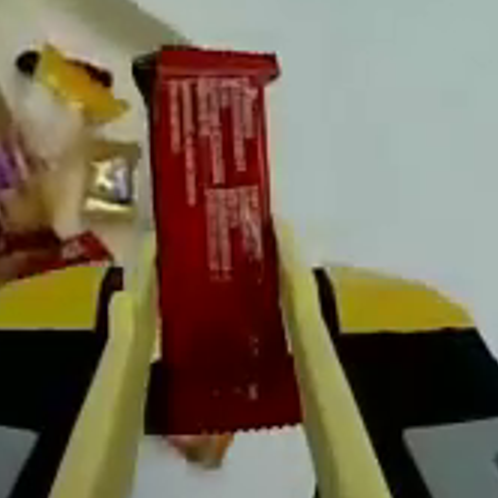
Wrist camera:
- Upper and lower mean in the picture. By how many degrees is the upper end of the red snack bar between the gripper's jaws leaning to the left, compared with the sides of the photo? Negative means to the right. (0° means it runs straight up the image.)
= 4
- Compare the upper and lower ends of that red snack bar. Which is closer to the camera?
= the lower end
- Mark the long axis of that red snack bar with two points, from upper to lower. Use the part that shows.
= column 203, row 43 and column 230, row 435
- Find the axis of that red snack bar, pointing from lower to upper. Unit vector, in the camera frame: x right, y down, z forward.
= [-0.08, -0.98, 0.19]
